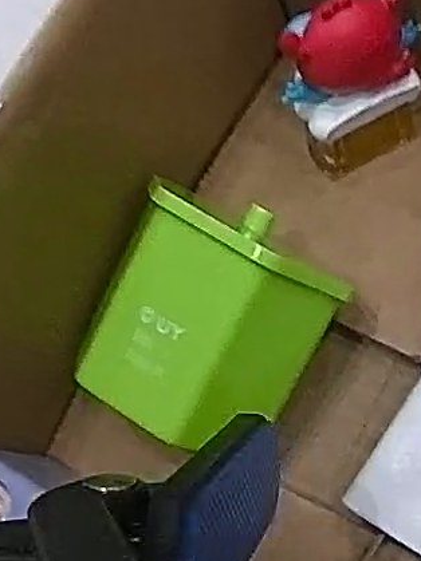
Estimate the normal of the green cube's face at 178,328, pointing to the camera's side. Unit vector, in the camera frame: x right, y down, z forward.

(-0.39, -0.03, -0.92)

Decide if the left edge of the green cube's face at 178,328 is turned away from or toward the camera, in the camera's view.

away from the camera

